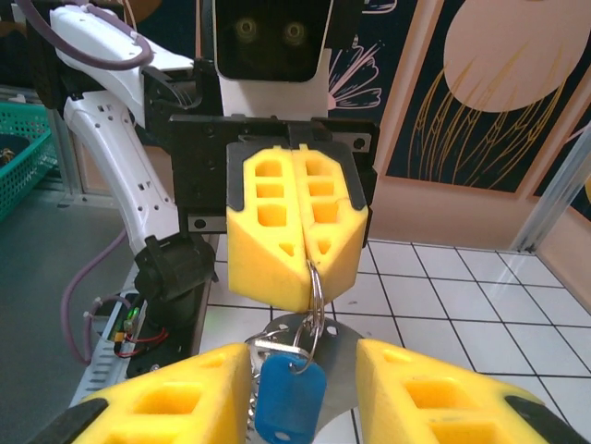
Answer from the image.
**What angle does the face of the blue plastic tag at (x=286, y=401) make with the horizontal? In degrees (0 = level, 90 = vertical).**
68 degrees.

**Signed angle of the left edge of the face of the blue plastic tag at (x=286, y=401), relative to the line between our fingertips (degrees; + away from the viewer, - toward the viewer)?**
-1

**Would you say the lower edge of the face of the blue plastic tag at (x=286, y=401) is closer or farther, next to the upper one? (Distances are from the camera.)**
Farther.

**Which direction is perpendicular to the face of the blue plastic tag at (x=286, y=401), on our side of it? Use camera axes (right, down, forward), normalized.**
(0.00, 0.21, -0.98)

